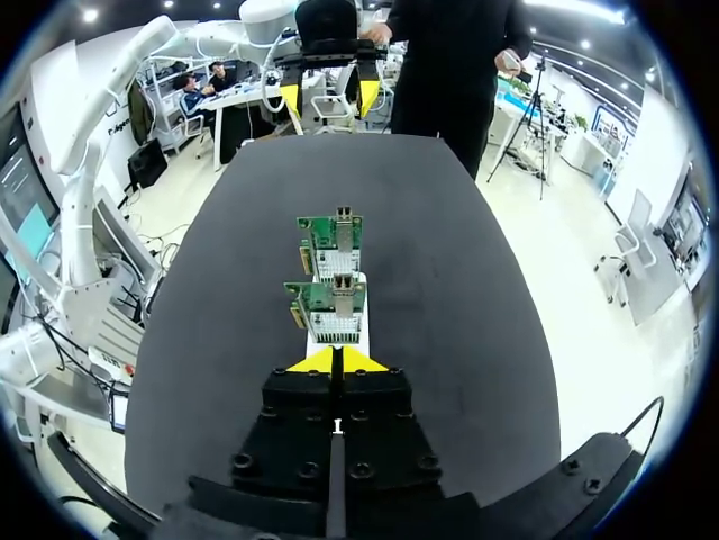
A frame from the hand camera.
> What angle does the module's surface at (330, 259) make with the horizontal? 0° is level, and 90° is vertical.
83 degrees
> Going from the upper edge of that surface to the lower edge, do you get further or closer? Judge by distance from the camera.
Further
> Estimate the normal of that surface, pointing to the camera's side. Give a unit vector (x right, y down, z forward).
x=-0.03, y=0.74, z=-0.67
